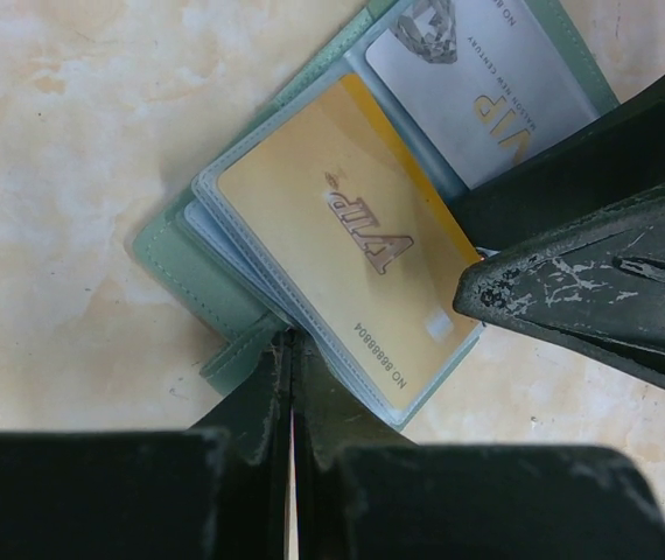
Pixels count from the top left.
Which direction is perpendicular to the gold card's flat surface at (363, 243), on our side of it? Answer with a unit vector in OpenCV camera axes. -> (0.40, 0.03, -0.92)
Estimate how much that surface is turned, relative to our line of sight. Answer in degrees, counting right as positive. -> 27
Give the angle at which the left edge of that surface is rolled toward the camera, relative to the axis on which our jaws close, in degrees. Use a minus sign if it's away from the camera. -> 19
